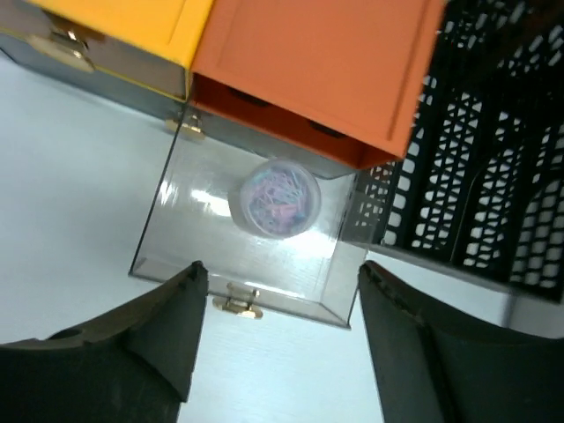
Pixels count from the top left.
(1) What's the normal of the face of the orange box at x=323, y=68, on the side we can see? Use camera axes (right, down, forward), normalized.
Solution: x=0.27, y=-0.03, z=-0.96
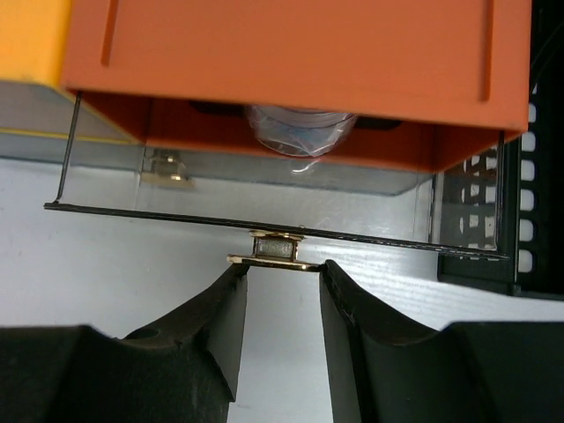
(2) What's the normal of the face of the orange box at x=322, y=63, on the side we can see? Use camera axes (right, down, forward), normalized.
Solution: x=-0.02, y=-0.12, z=-0.99
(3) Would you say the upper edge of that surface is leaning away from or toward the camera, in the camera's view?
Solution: away
